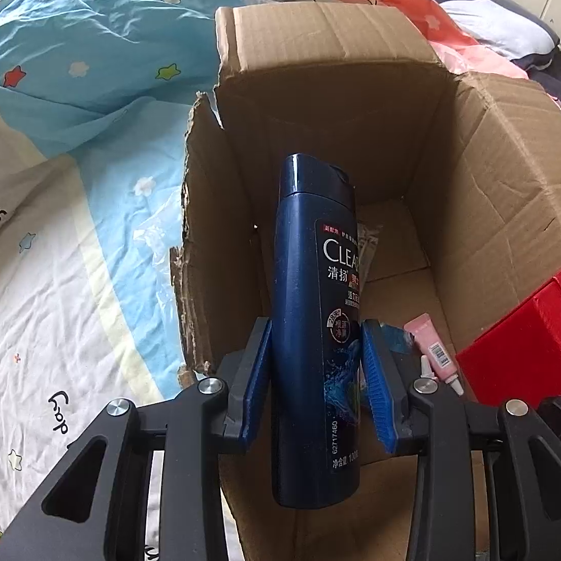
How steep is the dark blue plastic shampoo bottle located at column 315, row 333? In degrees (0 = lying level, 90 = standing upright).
4 degrees
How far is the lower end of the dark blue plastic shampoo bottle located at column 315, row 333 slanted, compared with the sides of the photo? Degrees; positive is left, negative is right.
1
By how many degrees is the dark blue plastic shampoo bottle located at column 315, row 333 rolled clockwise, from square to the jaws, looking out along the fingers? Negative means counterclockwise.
1
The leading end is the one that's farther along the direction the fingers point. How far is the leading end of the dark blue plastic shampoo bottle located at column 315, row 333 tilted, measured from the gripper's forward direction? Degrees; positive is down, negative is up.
-54
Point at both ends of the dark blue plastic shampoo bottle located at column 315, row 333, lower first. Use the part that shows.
column 312, row 508 and column 318, row 154
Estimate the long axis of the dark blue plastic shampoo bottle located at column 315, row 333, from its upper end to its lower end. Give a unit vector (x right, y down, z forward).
[-0.05, 0.97, -0.26]
